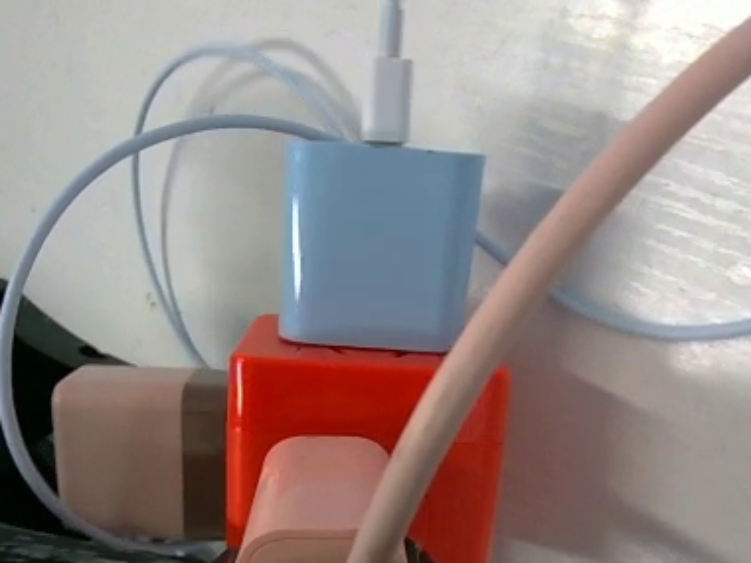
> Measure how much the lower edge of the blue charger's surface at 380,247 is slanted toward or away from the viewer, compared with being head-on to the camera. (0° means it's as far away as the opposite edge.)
Away from the viewer by 2°.
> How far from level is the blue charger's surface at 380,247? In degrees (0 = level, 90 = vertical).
42°.
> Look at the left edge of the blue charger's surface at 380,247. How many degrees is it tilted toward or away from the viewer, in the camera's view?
Away from the viewer by 2°.
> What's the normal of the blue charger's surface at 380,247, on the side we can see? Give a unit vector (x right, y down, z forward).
x=-0.04, y=0.07, z=-1.00
